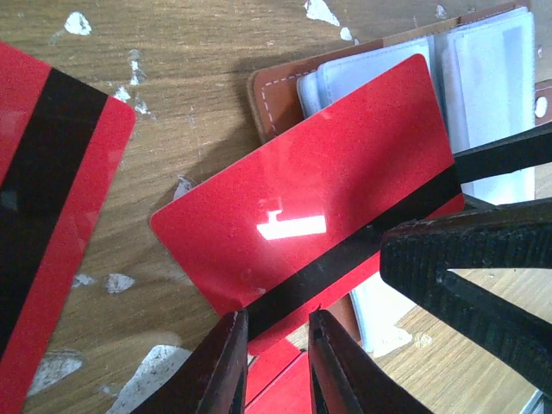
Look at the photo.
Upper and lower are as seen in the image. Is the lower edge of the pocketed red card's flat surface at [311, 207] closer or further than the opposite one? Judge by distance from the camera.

further

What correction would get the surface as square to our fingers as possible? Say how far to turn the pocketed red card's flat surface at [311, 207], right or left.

turn it left by 19 degrees

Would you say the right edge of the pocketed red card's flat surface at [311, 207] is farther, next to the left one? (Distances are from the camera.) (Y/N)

Y

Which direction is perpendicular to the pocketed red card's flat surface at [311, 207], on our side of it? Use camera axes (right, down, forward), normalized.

[0.32, 0.22, -0.92]

